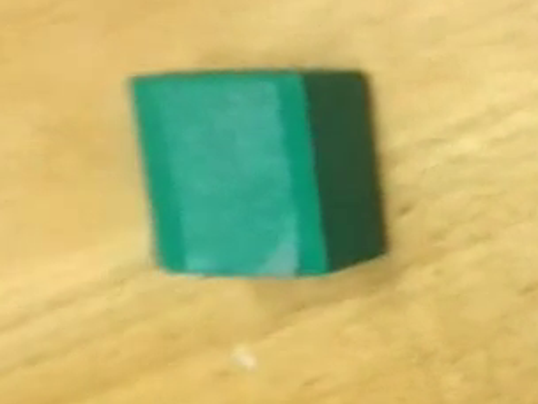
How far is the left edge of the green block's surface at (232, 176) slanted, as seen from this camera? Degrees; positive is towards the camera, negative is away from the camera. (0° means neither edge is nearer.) -32
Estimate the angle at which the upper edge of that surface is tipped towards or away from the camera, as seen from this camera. 9° towards the camera
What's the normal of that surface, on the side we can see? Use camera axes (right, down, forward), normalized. [-0.50, 0.14, -0.85]
